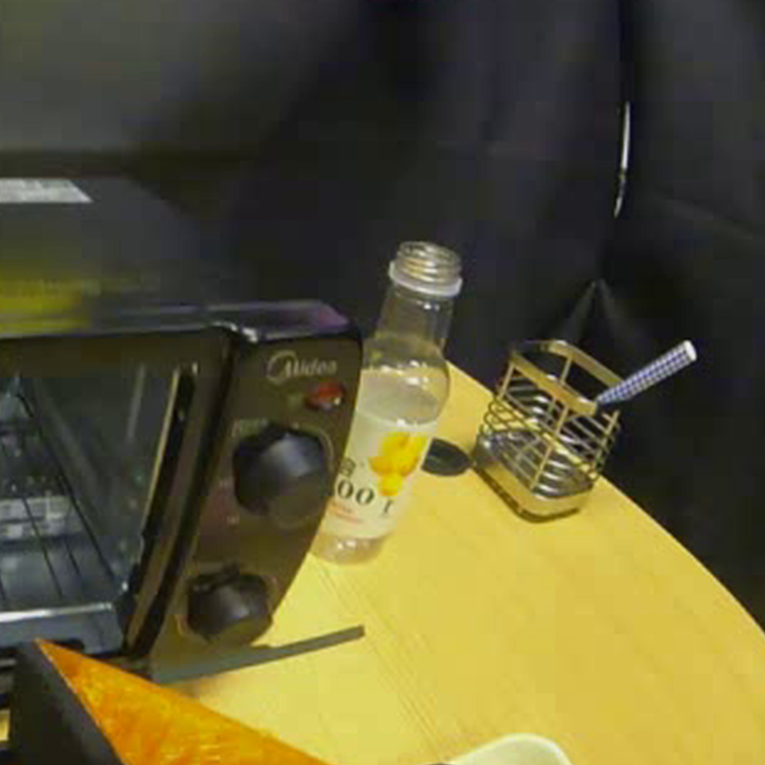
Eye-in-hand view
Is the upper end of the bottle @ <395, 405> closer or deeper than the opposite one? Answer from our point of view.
closer
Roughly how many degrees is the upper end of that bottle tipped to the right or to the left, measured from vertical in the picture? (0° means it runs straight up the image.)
14° to the right
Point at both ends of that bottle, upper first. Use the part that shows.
<427, 242> and <344, 564>
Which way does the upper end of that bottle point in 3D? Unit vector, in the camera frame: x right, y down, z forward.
x=0.21, y=-0.95, z=-0.22
